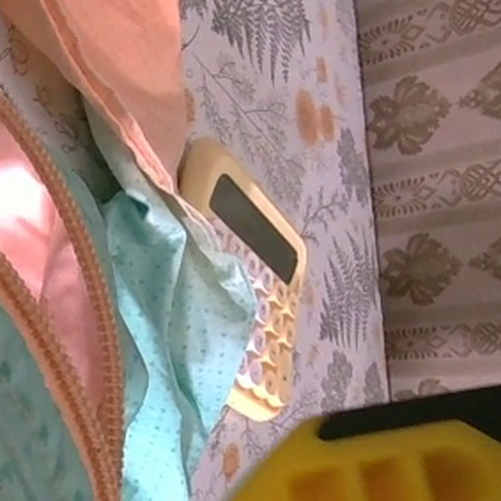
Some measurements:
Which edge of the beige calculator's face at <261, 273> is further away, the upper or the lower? Upper
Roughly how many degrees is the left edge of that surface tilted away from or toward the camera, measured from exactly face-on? 64° toward
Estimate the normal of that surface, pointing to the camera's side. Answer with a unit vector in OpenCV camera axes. [0.88, -0.13, -0.45]
